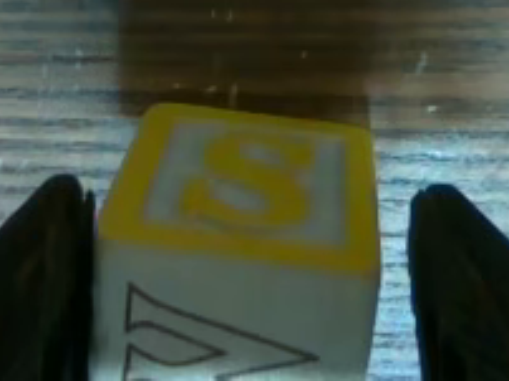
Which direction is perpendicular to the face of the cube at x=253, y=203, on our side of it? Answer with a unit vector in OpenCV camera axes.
[0.08, -0.78, -0.62]
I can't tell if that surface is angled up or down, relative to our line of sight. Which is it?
up
